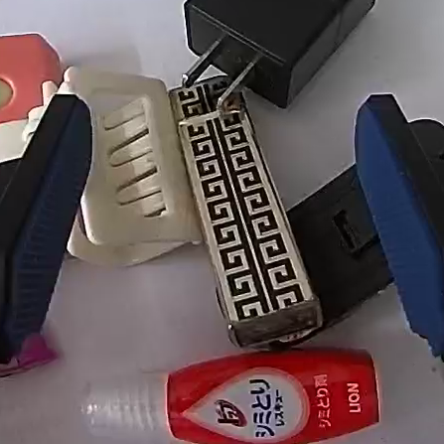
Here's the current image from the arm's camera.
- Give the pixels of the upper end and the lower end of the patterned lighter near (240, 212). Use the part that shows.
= (197, 77) and (286, 345)
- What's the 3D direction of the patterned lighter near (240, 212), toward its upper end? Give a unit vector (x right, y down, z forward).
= x=-0.28, y=-0.91, z=0.31
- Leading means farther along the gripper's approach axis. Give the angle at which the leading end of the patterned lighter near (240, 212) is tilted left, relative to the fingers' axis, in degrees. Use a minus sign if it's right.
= 18
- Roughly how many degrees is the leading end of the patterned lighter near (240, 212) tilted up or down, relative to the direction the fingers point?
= 31 deg up.
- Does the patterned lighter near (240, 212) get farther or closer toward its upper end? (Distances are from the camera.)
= Farther.
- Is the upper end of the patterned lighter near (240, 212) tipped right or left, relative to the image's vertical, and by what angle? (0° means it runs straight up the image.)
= 18 deg left.
